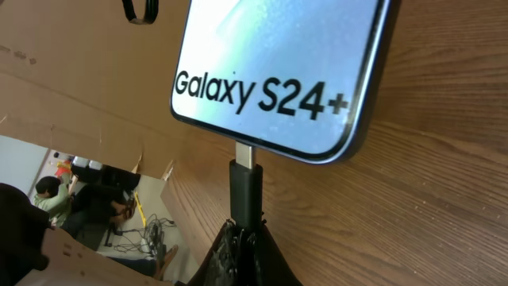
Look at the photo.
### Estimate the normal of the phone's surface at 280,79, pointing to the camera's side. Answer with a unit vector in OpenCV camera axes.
[-0.62, -0.10, -0.78]

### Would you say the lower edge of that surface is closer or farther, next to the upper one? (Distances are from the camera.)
Closer.

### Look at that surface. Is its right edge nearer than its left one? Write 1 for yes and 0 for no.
1

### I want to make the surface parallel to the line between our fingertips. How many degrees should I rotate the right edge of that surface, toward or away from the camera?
Turn it 39 degrees away from the camera.

